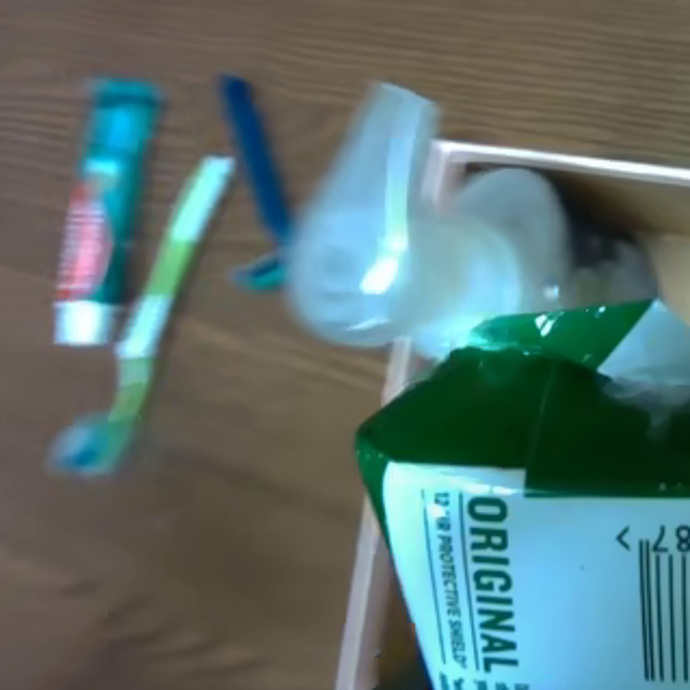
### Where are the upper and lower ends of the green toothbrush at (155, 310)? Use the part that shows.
(213, 151) and (94, 477)

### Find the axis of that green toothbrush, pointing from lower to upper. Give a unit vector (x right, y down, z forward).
[0.34, -0.91, -0.24]

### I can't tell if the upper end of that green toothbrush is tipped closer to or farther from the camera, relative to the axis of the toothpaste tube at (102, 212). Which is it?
Closer.

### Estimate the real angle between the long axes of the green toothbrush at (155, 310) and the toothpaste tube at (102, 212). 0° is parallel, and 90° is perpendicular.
19 degrees.

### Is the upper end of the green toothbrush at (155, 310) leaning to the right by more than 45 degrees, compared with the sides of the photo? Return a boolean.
False

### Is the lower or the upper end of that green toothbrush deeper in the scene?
Lower.

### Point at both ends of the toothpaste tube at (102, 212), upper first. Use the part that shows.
(126, 75) and (78, 345)

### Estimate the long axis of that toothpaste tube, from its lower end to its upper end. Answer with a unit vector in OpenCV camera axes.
[0.16, -0.99, 0.02]

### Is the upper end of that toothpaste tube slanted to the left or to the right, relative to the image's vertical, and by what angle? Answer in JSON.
{"direction": "right", "degrees": 10}

